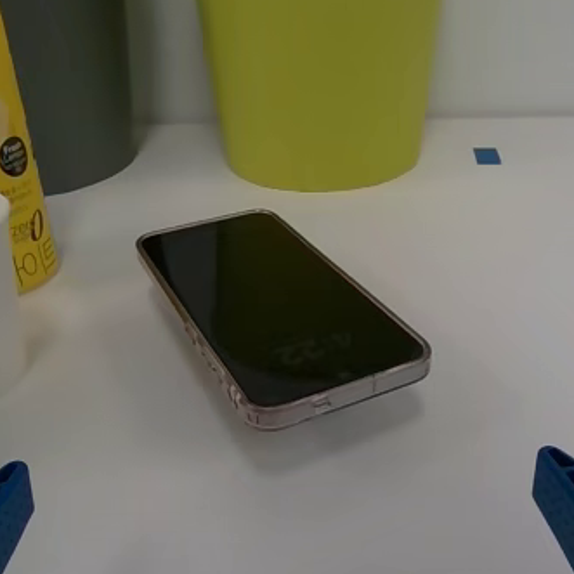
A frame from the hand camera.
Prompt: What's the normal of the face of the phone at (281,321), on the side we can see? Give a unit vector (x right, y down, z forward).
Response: x=-0.05, y=-0.85, z=-0.52

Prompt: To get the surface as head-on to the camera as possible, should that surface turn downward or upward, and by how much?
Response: turn it down by 56°

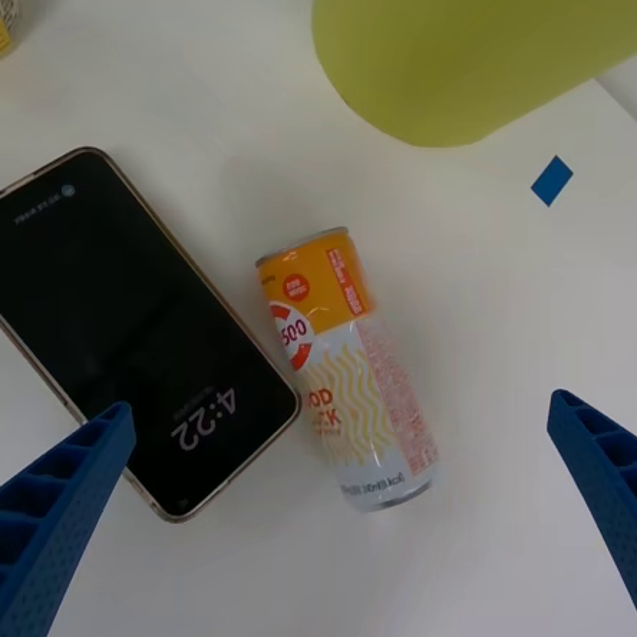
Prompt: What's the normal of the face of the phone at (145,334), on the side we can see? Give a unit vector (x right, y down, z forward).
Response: x=0.29, y=-0.10, z=-0.95

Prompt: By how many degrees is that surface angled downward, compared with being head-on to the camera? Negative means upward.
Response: -4

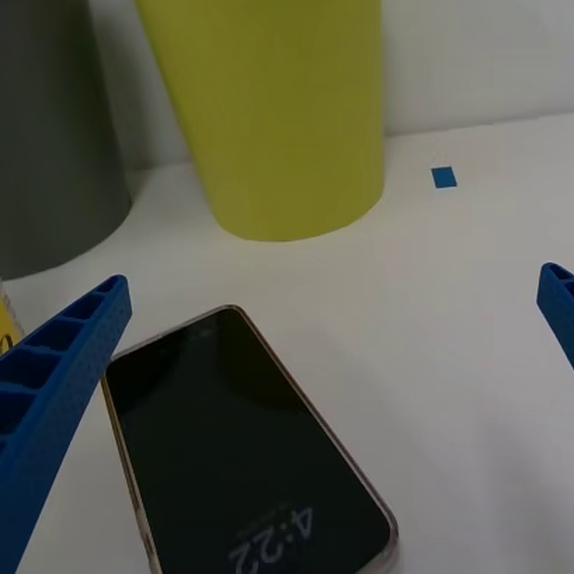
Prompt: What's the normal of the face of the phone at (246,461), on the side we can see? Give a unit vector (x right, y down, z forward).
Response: x=-0.17, y=-0.77, z=-0.62

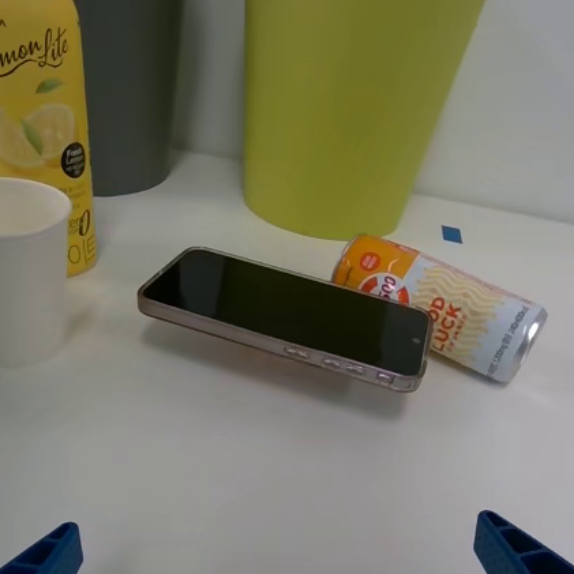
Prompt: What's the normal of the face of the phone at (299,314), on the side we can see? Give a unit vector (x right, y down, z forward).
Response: x=0.15, y=-0.86, z=-0.49

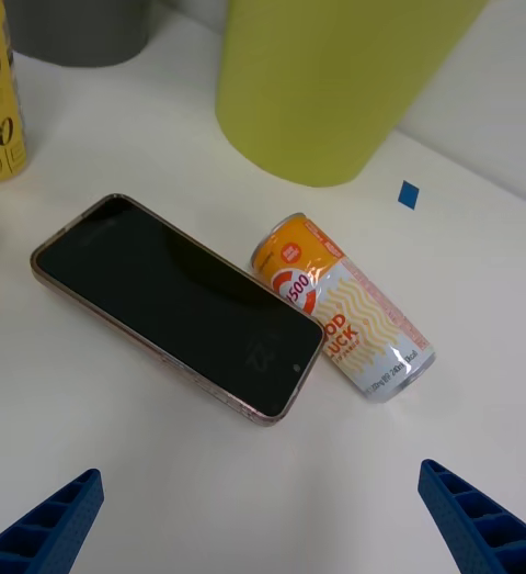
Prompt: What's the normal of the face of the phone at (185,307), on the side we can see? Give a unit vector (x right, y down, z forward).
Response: x=0.32, y=-0.57, z=-0.76

